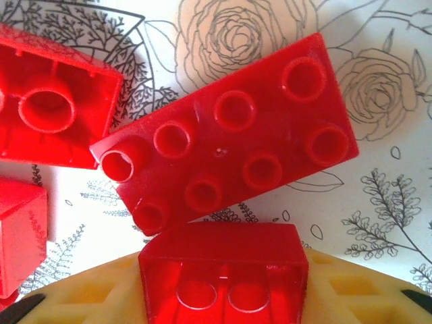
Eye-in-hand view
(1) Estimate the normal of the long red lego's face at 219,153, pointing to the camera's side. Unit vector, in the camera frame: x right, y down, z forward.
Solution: (-0.09, 0.34, -0.93)
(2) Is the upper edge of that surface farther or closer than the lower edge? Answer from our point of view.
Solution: closer
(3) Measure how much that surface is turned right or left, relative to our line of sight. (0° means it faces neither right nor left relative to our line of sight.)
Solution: left by 5 degrees
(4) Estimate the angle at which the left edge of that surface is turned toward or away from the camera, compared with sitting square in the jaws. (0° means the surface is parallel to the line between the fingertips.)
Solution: away from the camera by 5 degrees
